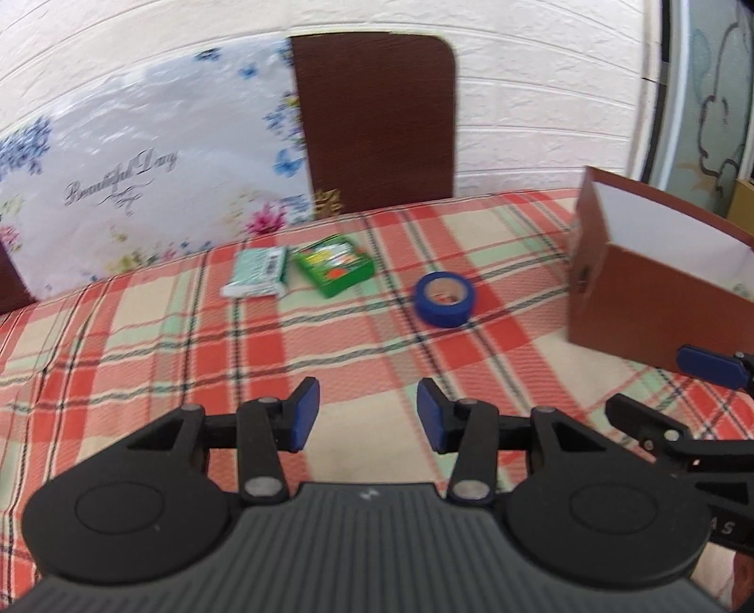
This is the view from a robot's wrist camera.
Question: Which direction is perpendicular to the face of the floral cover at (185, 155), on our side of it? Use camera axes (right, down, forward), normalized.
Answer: x=0.31, y=0.59, z=-0.74

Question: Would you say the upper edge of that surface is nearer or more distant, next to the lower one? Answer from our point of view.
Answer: Nearer.

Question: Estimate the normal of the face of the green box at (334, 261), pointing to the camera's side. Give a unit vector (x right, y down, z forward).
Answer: x=0.00, y=-0.69, z=-0.73

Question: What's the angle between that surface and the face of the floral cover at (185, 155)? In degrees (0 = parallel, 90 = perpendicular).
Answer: 82 deg.

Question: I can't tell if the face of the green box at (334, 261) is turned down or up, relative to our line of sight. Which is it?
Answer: Up.

